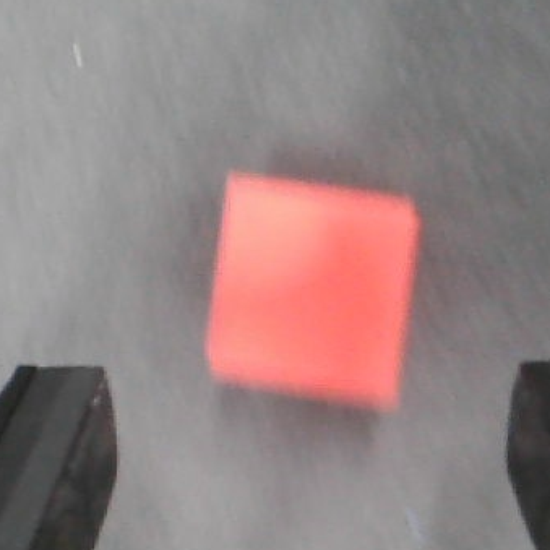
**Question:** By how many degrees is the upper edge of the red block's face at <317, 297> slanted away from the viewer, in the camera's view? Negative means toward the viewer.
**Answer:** -4

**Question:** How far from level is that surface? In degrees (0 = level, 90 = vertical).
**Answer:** 3 degrees

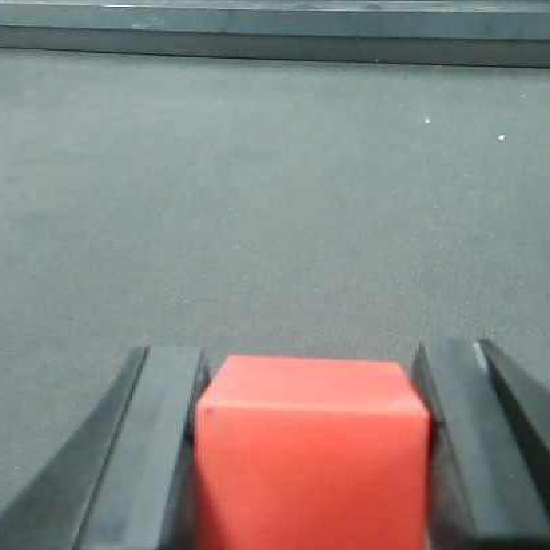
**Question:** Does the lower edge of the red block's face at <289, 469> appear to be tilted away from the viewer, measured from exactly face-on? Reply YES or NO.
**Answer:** YES

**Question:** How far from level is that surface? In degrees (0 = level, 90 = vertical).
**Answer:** 57 degrees

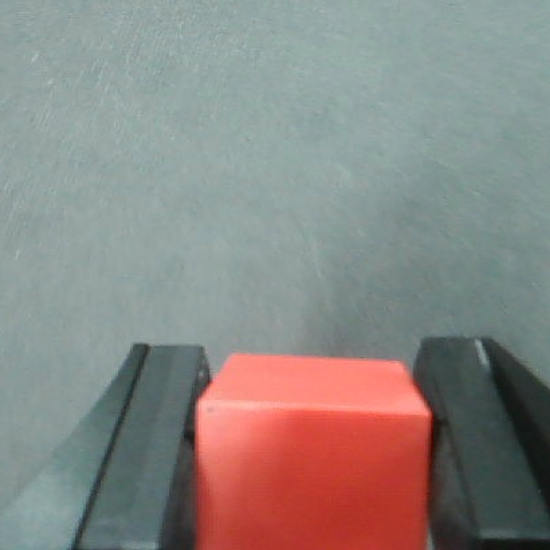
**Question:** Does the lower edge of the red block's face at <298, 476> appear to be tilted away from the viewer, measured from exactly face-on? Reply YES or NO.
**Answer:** YES

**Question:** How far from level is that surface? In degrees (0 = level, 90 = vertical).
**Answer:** 31 degrees

